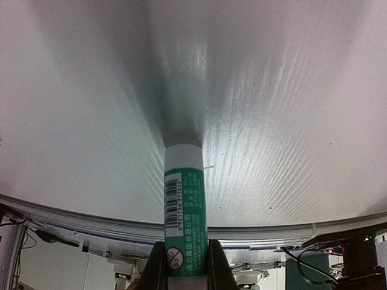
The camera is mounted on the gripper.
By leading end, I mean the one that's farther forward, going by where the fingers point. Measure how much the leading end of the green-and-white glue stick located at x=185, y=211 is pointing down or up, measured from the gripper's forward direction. Up by 40 degrees.
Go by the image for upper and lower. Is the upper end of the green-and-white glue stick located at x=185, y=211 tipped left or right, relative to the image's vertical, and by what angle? Left by 1 degree.
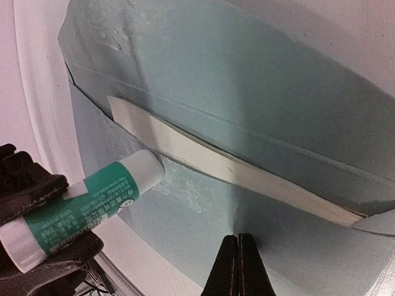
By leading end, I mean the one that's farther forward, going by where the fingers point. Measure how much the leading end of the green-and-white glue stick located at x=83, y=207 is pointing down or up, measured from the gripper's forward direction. Down by 5 degrees.
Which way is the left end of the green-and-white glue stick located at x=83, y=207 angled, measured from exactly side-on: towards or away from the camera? Towards.
